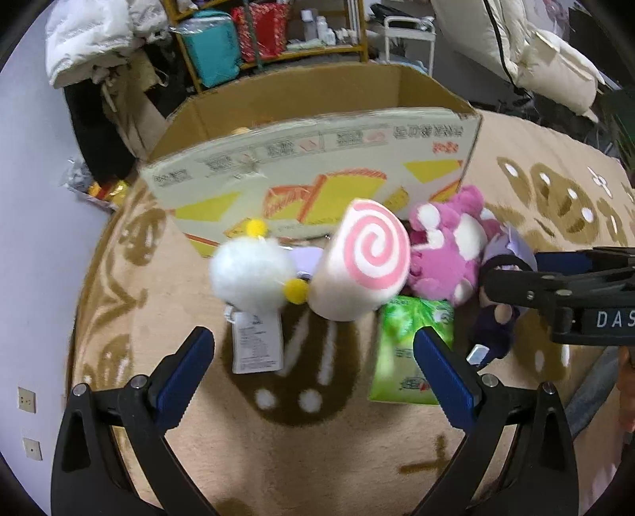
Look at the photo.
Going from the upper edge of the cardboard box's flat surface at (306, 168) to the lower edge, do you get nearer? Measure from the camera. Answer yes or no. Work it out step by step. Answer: Normal (right, down, forward): [0.16, 0.84, -0.51]
Result: No.
